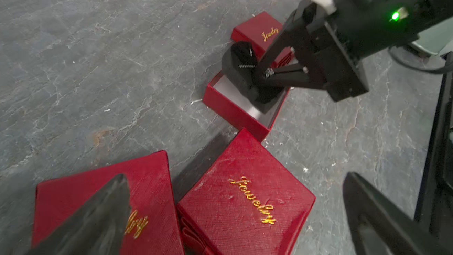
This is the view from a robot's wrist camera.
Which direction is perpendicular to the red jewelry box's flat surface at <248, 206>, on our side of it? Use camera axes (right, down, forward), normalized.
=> [0.26, -0.46, -0.85]
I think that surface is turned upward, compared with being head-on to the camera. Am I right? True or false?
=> True.
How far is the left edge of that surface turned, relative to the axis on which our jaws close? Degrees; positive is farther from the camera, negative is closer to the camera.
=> -17
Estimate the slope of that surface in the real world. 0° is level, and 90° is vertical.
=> 1 degree.
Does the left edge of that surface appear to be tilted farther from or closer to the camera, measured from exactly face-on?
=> Closer to the camera.
